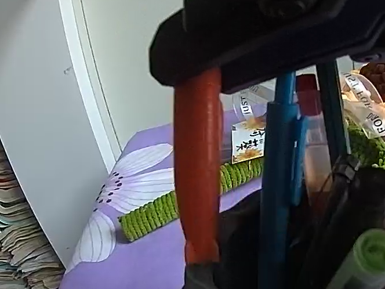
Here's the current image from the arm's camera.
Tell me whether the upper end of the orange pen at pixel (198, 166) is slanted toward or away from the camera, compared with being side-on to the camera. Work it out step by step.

Ends: upper (198, 68); lower (204, 265)
Axis, lower to upper (right, down, forward): x=-0.03, y=-0.98, z=-0.18
Result: toward

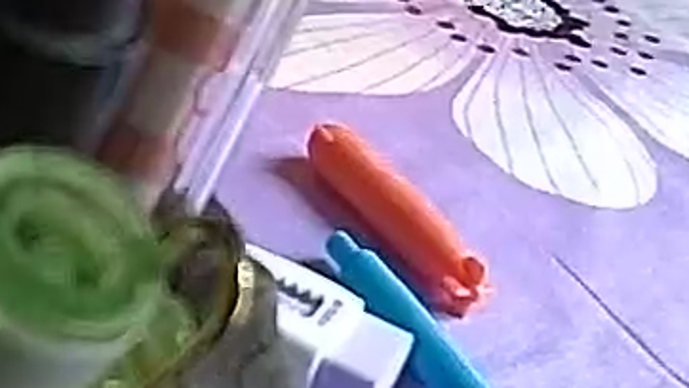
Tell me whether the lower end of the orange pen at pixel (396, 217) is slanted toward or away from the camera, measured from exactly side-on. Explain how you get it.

Ends: lower (478, 305); upper (312, 131)
Axis, upper to lower (right, down, forward): x=0.53, y=0.54, z=-0.65
Result: toward

